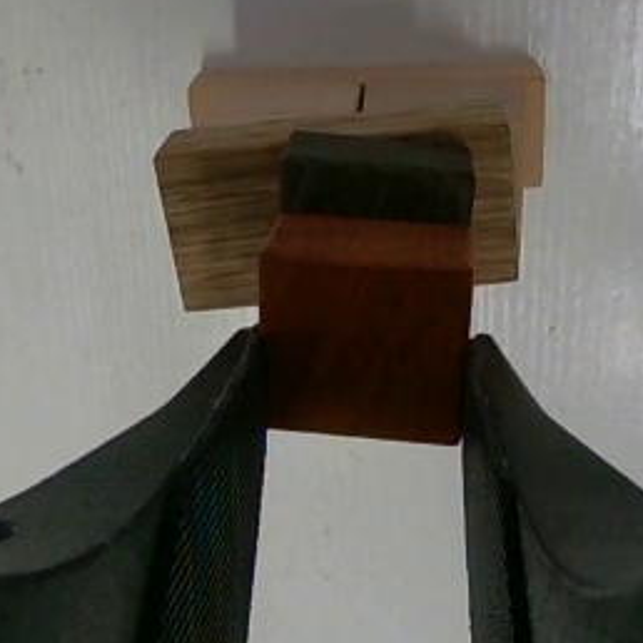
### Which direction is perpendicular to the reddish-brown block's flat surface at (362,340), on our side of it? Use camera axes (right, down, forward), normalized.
[-0.12, 0.41, -0.91]

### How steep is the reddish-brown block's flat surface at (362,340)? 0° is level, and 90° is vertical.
6°

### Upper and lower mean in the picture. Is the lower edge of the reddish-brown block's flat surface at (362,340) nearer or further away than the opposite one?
Further away

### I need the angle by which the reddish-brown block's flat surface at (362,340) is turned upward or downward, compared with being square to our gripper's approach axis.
32° upward

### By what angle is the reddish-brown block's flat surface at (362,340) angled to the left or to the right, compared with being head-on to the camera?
5° to the left

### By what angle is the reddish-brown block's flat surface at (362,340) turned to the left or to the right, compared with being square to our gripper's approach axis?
2° to the left

